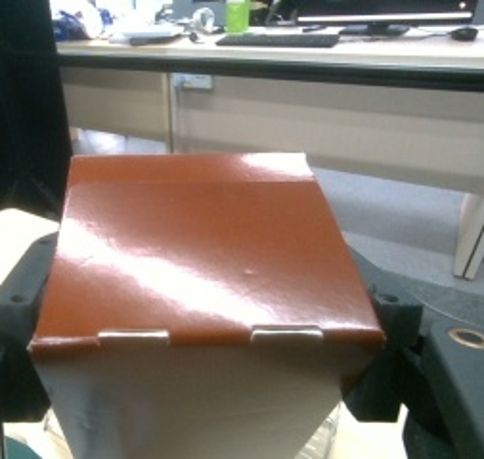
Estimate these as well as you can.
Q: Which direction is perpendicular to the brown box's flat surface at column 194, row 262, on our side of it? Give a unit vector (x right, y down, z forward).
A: x=0.16, y=-0.72, z=-0.68
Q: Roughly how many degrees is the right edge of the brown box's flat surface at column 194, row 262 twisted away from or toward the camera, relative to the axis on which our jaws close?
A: 0 degrees
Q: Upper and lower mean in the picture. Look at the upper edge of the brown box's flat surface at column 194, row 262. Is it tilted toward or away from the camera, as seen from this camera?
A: Away
